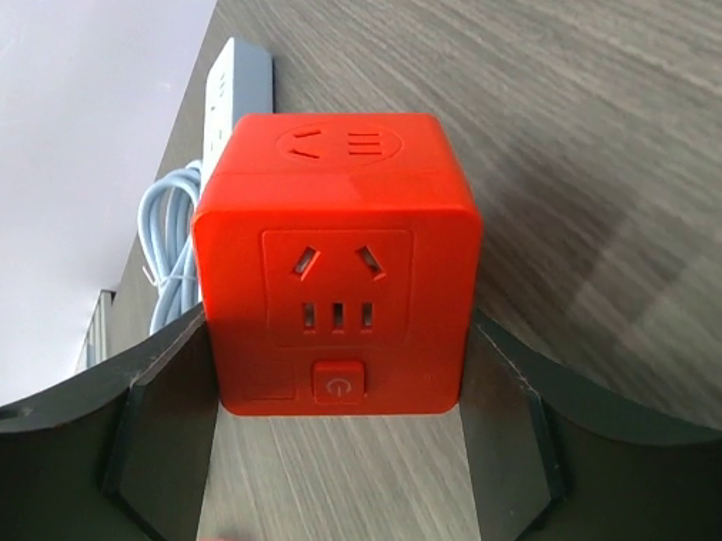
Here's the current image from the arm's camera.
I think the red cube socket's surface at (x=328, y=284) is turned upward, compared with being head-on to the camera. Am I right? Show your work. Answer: Normal (right, down, forward): (0.03, 0.49, -0.87)
Result: No.
